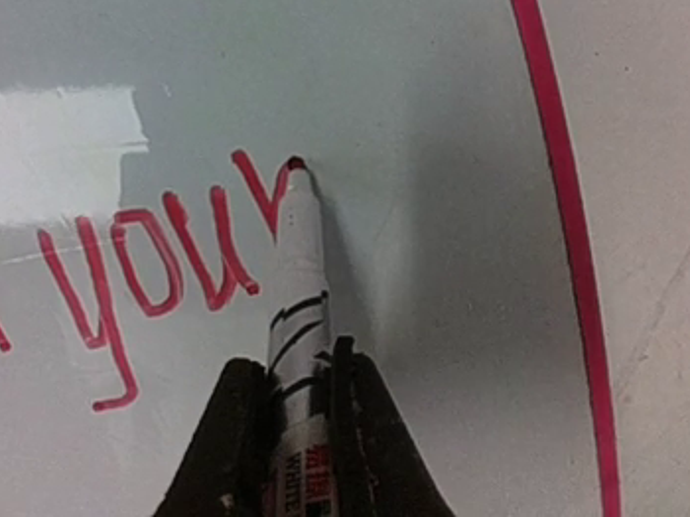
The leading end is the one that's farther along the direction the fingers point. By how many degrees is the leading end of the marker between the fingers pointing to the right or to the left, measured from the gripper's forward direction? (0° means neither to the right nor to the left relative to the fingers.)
0°

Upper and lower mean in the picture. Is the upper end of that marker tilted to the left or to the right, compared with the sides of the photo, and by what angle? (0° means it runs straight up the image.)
0°

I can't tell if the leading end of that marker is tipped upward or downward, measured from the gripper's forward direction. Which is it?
down

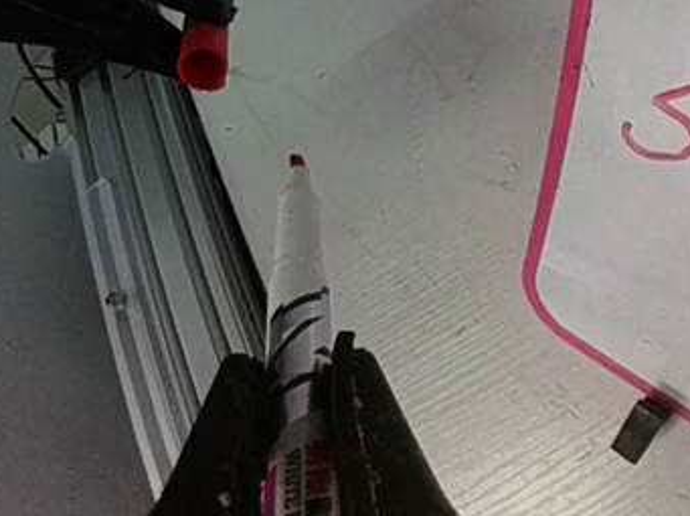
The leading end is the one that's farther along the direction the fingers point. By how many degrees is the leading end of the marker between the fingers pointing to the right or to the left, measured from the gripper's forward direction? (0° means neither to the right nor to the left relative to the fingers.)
left by 1°

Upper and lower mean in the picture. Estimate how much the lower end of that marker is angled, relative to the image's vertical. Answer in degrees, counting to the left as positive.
-1

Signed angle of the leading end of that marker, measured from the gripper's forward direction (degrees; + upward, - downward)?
-4

